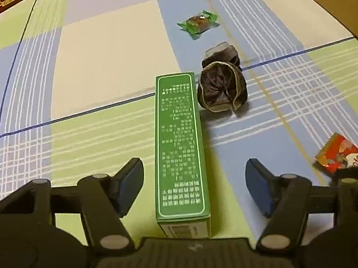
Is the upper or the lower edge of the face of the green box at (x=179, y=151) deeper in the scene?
Upper.
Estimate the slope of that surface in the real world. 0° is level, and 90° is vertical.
3°.
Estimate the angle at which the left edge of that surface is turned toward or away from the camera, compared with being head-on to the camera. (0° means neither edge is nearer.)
Away by 8°.
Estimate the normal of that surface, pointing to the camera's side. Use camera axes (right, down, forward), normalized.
[-0.12, -0.55, -0.82]
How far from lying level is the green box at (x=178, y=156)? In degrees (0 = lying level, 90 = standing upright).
3°.
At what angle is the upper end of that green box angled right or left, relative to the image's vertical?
Left by 4°.
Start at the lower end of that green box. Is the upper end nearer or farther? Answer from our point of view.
Farther.
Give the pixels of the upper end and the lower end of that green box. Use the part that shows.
(x=173, y=72) and (x=184, y=239)
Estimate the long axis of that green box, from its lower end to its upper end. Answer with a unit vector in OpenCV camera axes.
[-0.06, -0.83, 0.56]
